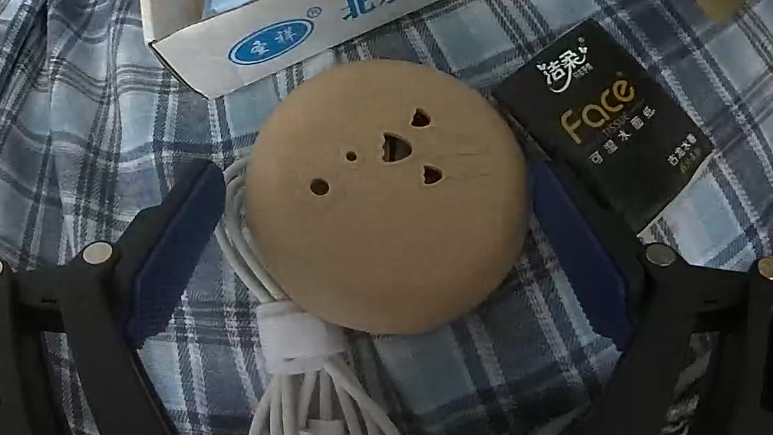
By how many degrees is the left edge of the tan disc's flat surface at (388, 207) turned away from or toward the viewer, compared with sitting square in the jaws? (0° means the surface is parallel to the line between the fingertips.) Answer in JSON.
{"direction": "none", "degrees": 0}

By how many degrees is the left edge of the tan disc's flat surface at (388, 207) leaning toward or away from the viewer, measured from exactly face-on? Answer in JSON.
{"direction": "toward", "degrees": 2}

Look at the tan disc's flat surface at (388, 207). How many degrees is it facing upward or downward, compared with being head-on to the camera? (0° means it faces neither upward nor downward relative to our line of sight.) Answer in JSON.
{"direction": "up", "degrees": 15}

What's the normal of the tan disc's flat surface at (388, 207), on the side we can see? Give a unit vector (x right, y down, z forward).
x=0.03, y=-0.24, z=-0.97

